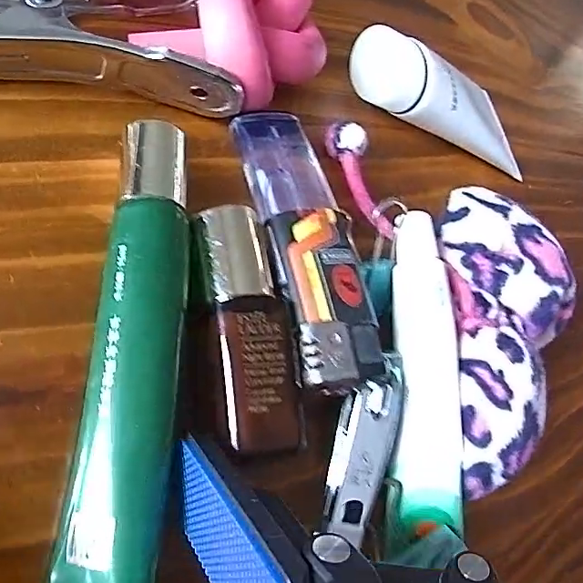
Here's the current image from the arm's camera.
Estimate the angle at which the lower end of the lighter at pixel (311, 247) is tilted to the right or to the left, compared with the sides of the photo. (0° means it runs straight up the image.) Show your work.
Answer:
Ends: lower (354, 388); upper (253, 110)
Result: 20° right.
